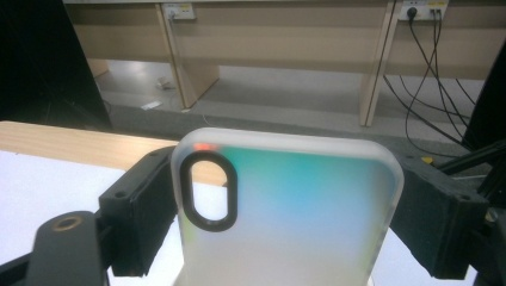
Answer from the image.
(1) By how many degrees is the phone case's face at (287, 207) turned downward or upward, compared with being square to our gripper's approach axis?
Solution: 6 degrees down
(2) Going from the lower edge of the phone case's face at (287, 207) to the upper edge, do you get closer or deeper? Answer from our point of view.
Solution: closer
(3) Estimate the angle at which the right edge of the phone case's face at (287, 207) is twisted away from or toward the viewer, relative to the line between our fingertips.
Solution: 5 degrees toward
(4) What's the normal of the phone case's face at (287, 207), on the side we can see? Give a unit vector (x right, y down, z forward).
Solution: [-0.08, 0.41, -0.91]
